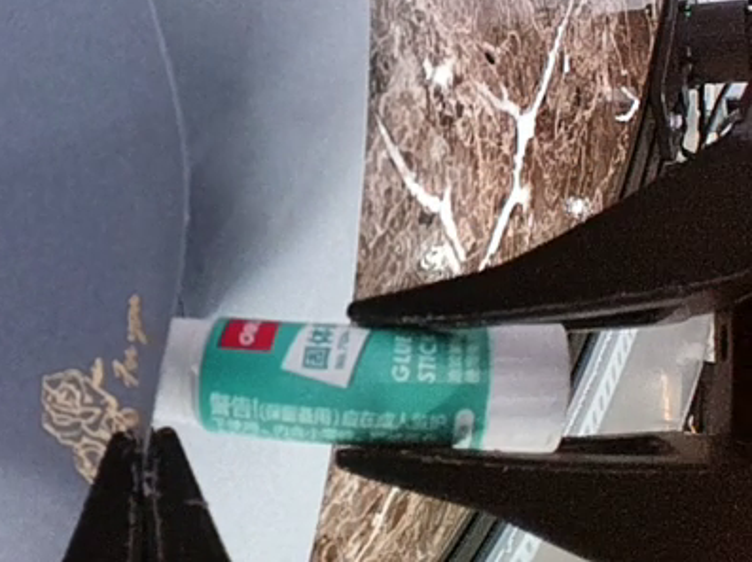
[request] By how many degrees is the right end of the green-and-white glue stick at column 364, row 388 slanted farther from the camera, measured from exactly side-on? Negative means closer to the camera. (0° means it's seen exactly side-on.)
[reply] -8
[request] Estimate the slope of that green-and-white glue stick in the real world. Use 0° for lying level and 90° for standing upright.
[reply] 58 degrees
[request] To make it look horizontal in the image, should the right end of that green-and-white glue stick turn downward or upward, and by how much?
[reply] turn it upward by 2 degrees
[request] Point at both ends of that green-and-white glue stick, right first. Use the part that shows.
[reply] column 569, row 388 and column 160, row 371
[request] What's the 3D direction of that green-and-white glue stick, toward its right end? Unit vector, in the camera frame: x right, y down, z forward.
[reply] (0.99, 0.02, -0.12)
